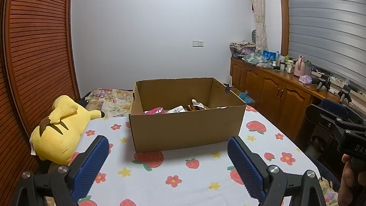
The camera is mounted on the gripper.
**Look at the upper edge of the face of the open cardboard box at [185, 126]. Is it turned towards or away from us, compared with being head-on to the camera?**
towards

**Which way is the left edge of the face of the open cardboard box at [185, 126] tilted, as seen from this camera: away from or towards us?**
towards

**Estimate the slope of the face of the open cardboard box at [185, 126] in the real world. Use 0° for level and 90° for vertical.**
87 degrees

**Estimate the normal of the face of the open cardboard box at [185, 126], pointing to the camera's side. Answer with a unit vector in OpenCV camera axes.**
(0.22, 0.50, -0.84)

